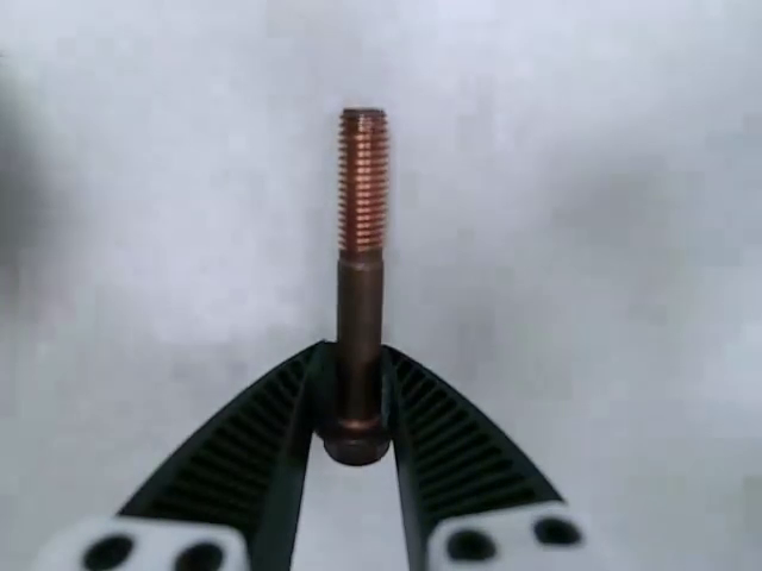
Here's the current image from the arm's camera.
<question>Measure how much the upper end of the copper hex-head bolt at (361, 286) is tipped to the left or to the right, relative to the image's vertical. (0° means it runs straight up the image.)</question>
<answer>right by 2 degrees</answer>
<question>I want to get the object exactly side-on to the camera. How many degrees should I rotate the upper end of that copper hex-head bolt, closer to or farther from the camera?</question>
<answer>turn it farther from the camera by 17 degrees</answer>
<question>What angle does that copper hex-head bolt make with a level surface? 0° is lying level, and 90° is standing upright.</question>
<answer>11 degrees</answer>
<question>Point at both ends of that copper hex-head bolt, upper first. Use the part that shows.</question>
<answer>(366, 108) and (356, 464)</answer>
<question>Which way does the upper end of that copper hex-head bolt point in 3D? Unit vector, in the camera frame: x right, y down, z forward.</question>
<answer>[0.04, -0.96, -0.27]</answer>
